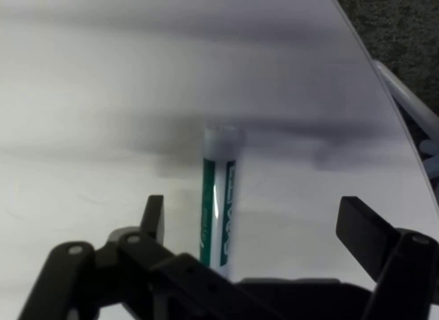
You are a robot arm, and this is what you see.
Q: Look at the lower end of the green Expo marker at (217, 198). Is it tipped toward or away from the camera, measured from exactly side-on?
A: Away.
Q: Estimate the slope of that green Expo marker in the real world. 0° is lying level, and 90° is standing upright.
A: 4 degrees.
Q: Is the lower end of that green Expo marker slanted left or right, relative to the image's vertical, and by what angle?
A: 3 degrees left.
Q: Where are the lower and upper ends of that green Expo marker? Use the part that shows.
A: (213, 275) and (221, 125)
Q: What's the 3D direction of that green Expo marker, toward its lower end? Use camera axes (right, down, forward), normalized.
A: [-0.05, 0.97, 0.23]
